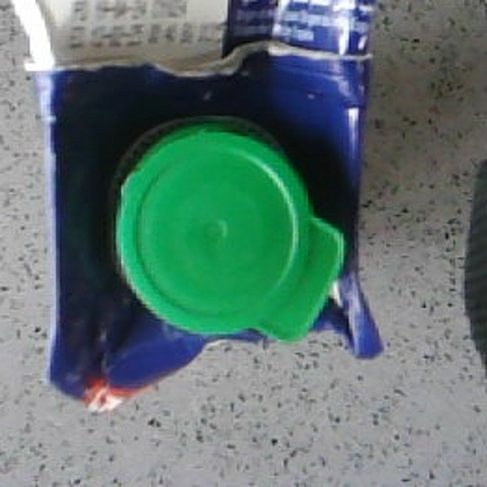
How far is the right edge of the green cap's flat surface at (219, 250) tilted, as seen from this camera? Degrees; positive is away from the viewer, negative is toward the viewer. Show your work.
Normal (right, down, forward): x=-0.06, y=0.13, z=-0.99
Result: -5
